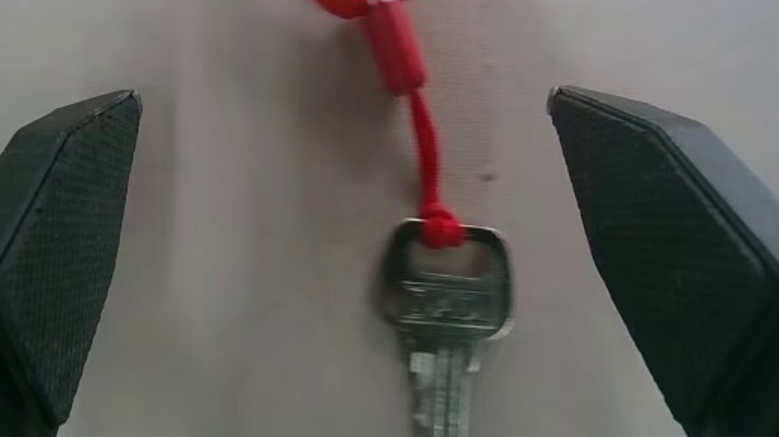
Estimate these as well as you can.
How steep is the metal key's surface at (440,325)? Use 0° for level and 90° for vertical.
8°

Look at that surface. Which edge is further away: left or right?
Right

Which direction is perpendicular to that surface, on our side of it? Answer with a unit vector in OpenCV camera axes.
x=0.11, y=-0.13, z=-0.99

